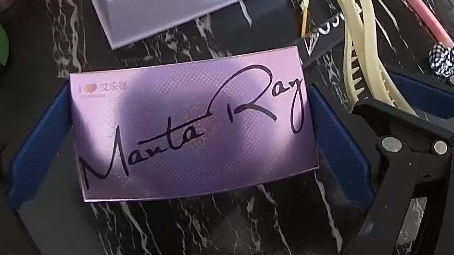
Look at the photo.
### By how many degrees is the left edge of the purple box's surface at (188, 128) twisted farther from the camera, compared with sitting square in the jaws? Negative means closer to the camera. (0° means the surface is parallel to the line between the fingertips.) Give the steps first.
Normal (right, down, forward): [0.17, 0.08, -0.98]
Line between the fingertips: [0.99, -0.03, 0.14]
Result: -1

